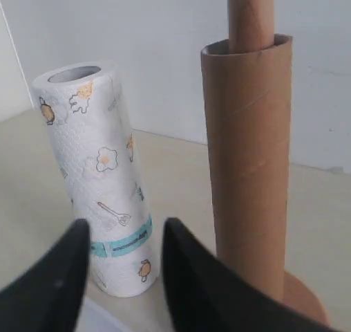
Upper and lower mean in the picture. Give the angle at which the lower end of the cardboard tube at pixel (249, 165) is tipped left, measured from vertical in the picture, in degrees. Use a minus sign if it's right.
-2
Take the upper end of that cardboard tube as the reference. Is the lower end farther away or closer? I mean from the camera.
Farther away.
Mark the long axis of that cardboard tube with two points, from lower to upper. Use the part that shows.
(253, 298) and (245, 37)
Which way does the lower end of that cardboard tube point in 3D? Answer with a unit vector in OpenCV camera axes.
[0.12, 0.86, 0.49]
